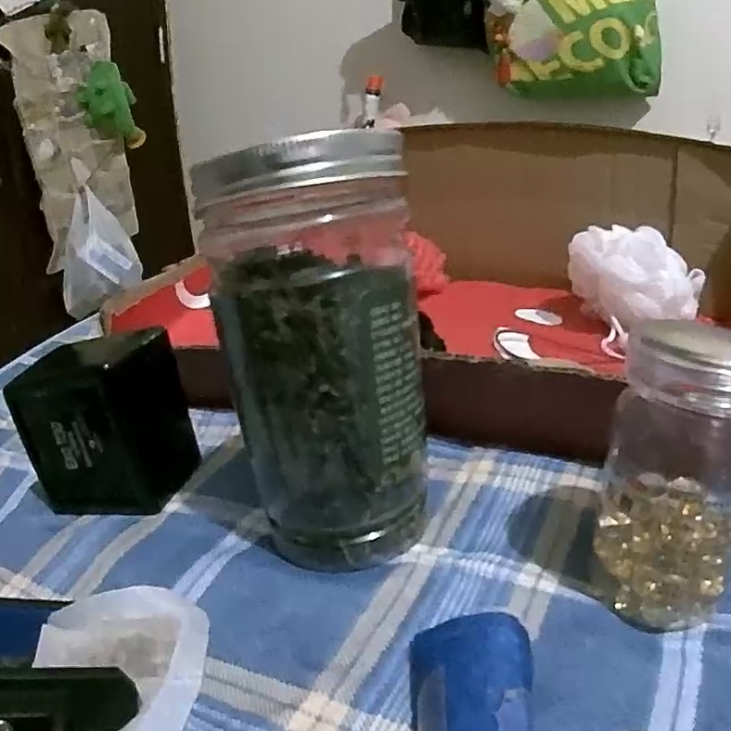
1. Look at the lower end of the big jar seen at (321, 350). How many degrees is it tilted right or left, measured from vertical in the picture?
Right by 8 degrees
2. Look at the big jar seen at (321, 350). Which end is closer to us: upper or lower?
Upper
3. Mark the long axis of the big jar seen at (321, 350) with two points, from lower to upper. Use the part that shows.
(356, 569) and (296, 134)
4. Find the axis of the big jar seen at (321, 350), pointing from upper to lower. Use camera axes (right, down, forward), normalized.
(0.11, 0.93, 0.35)
